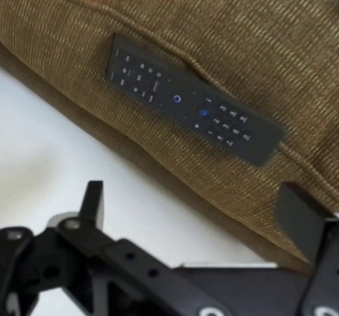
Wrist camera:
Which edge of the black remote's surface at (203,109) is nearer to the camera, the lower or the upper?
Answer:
upper
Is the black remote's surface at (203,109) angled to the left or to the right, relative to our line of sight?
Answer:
left
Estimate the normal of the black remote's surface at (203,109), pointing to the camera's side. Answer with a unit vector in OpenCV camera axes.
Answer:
x=-0.33, y=0.55, z=-0.77
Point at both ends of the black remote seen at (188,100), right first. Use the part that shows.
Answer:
(274,152) and (105,50)
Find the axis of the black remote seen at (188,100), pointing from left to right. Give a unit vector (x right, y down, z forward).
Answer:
x=0.84, y=0.54, z=0.02
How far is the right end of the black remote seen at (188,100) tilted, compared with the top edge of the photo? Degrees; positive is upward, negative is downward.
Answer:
-31
